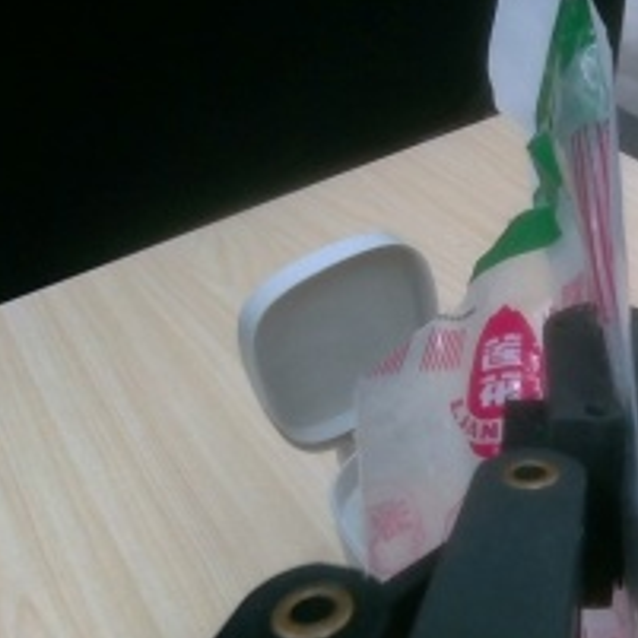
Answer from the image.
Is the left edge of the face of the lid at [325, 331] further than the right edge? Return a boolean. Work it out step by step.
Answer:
Normal (right, down, forward): (0.52, 0.46, -0.72)
Result: false
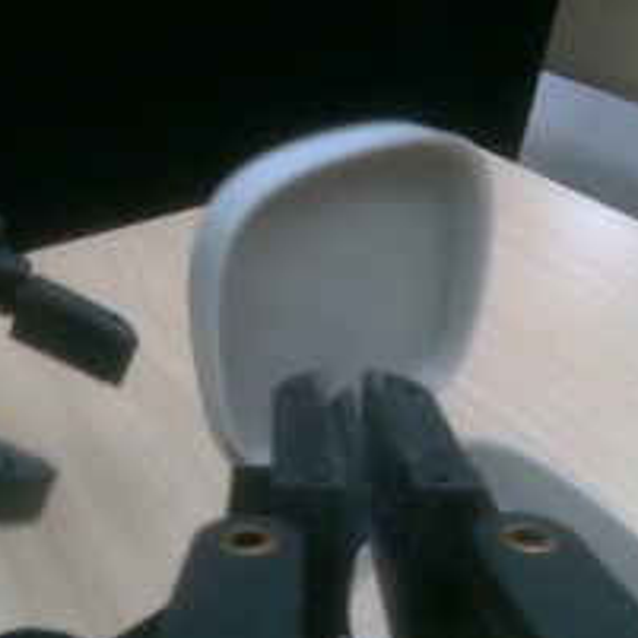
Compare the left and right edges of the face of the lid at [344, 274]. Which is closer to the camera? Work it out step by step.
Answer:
Normal (right, down, forward): (0.62, 0.45, -0.64)
Result: left
